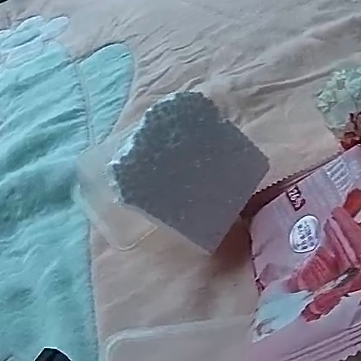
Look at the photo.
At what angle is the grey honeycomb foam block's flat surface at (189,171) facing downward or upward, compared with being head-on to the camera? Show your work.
Normal (right, down, forward): (0.33, -0.16, -0.93)
Result: Upward by 11 deg
